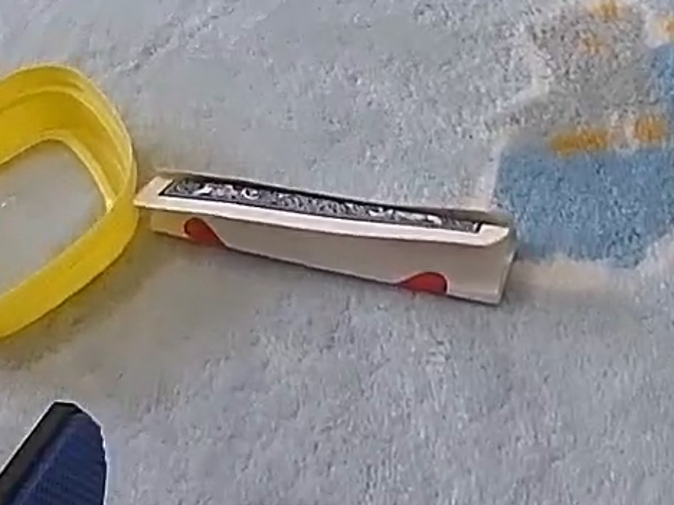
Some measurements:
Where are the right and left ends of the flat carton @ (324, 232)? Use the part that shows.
(512, 265) and (136, 197)

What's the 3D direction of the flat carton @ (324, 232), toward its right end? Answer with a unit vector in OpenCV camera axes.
[0.92, 0.17, -0.36]

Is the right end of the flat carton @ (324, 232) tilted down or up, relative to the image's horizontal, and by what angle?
10° down.

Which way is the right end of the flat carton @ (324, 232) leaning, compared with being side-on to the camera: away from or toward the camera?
Toward the camera.

